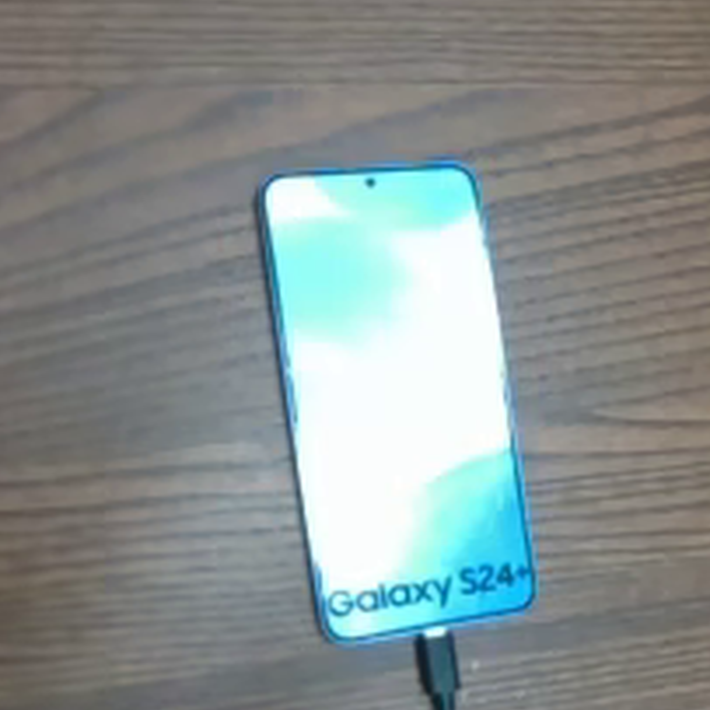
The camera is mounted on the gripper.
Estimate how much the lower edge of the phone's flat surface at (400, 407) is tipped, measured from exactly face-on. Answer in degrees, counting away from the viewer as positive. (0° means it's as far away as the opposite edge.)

-7

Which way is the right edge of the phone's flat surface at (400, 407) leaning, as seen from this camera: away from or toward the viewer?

Away.

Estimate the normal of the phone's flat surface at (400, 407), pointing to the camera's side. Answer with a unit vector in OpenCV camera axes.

[0.14, -0.16, -0.98]

